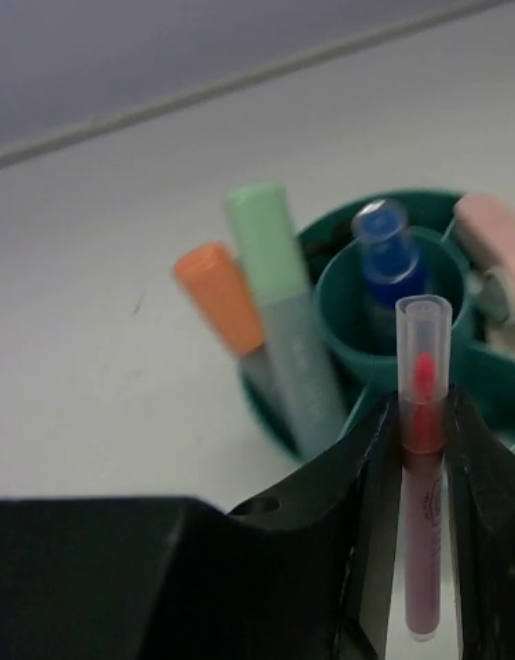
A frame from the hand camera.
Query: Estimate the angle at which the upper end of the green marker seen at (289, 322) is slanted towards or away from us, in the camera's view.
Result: 6° towards
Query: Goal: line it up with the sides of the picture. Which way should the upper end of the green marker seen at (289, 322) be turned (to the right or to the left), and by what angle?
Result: turn it 16° right
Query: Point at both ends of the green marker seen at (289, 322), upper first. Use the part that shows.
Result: (251, 186) and (326, 454)
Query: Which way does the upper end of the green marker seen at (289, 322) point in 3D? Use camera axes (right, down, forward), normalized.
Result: (-0.26, -0.96, -0.09)
